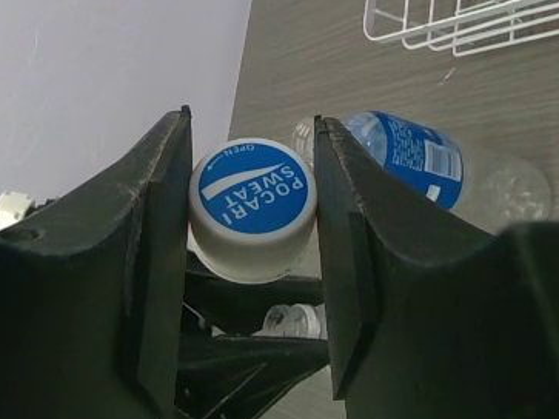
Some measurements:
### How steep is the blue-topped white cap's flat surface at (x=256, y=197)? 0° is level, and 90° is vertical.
64 deg.

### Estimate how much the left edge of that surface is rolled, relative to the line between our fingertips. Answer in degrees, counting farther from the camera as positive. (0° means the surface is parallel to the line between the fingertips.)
-5

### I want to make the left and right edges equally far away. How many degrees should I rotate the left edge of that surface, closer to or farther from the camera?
Turn it 6 deg farther from the camera.

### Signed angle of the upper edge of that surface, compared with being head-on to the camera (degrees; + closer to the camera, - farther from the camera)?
-34

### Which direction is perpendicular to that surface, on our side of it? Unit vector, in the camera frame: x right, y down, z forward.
[0.11, -0.54, -0.84]

